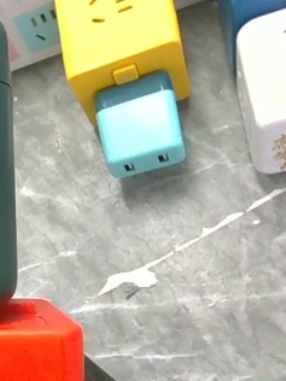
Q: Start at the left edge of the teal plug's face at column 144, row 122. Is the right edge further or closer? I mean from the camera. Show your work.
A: Normal (right, down, forward): x=-0.14, y=-0.27, z=-0.95
Result: Closer.
